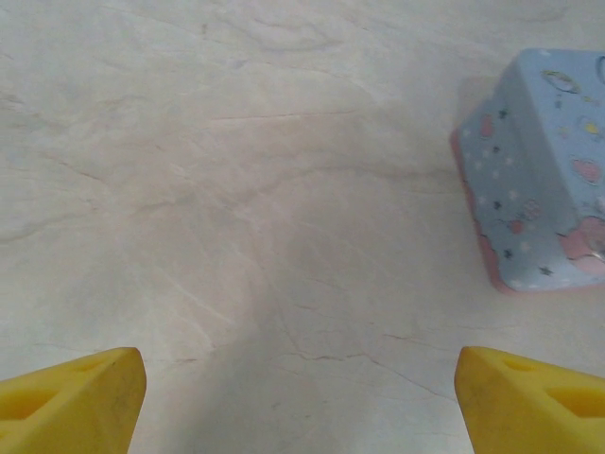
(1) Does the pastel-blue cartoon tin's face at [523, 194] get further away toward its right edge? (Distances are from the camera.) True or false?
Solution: false
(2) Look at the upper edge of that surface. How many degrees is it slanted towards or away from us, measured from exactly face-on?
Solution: 1° towards us
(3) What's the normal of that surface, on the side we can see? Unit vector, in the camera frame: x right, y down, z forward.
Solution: [-0.99, 0.04, -0.16]
